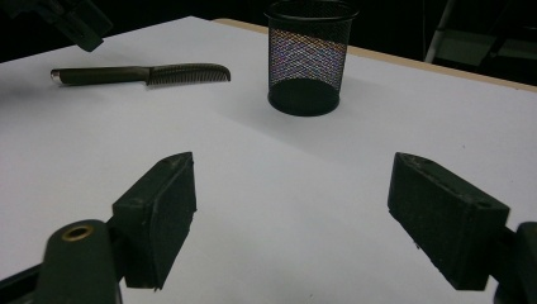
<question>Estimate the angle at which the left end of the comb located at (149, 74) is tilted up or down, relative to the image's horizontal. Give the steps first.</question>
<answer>Ends: left (51, 77); right (229, 72)
Result: 2 degrees down</answer>
